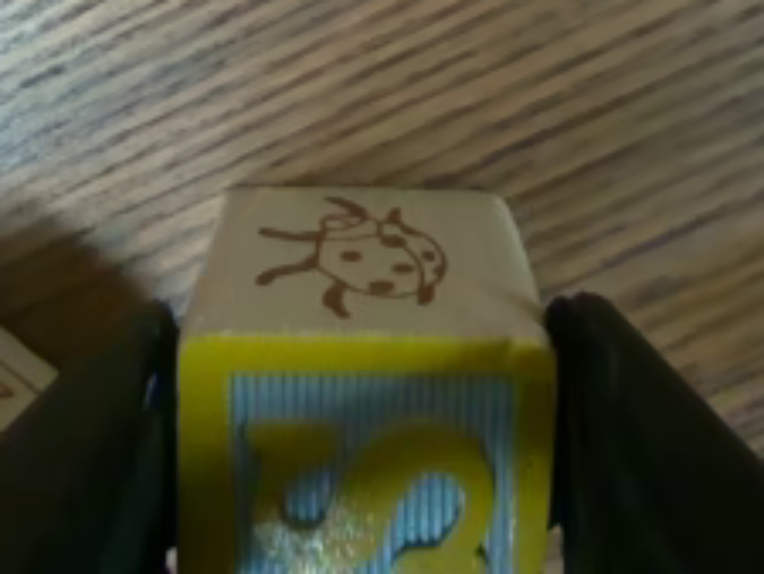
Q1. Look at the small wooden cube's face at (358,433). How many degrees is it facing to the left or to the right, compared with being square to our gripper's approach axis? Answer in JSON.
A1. {"direction": "none", "degrees": 0}

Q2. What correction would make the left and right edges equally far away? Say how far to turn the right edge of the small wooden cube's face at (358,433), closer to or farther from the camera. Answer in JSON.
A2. {"turn": "farther", "degrees": 1}

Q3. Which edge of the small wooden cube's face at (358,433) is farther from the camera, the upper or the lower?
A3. The lower edge.

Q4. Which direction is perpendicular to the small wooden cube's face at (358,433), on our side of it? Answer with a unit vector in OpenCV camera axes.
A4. (0.00, 0.36, -0.93)

